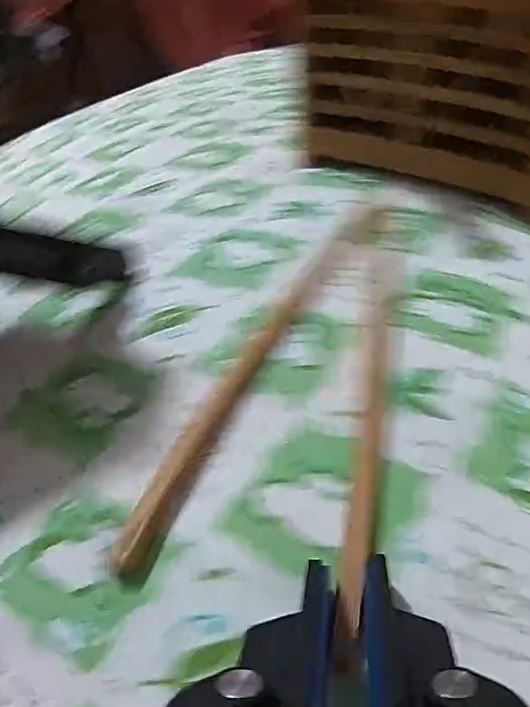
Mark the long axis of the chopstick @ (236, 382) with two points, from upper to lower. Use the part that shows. (371, 198) and (114, 575)
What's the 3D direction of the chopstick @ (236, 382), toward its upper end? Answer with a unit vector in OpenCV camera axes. [0.43, -0.63, 0.65]
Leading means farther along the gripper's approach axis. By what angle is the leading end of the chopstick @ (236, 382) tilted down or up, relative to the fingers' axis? 35° up
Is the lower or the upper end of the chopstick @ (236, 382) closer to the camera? lower
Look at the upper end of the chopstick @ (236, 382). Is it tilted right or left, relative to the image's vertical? right
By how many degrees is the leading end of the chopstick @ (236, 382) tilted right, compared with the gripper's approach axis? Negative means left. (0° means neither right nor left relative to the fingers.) 23
